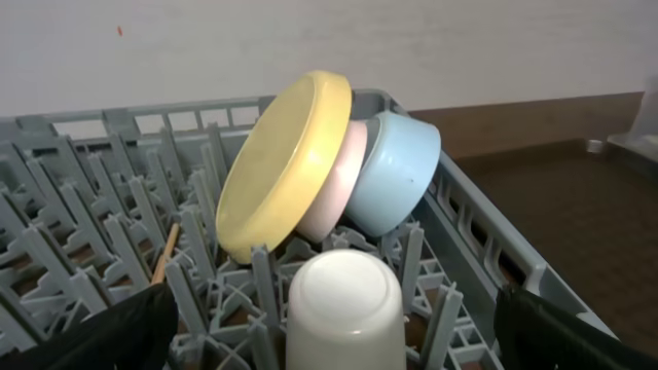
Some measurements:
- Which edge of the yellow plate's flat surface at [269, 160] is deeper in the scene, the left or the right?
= the left edge
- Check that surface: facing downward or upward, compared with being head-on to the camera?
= upward
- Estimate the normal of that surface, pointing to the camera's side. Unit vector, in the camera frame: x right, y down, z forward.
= (-0.77, -0.44, -0.46)
